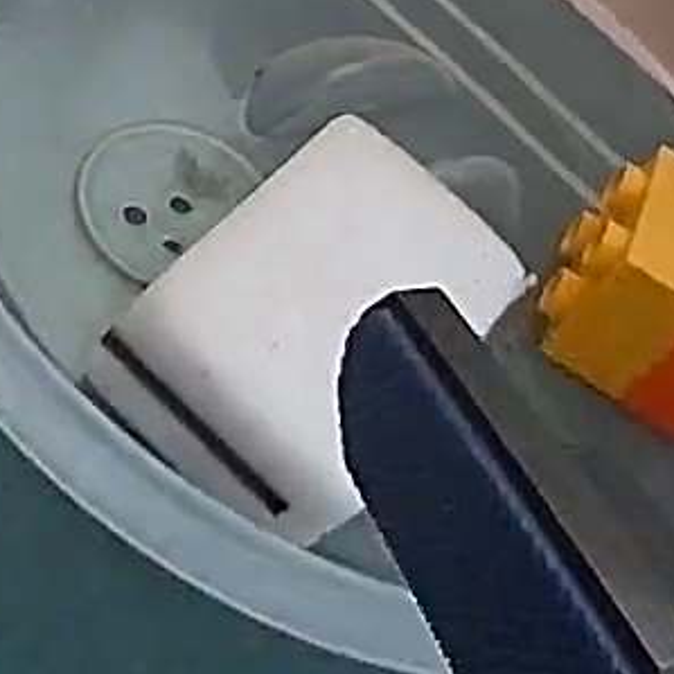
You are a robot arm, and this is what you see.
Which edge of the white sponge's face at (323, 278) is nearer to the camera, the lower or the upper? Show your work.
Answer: Normal (right, down, forward): (0.44, -0.43, -0.79)
Result: The lower edge.
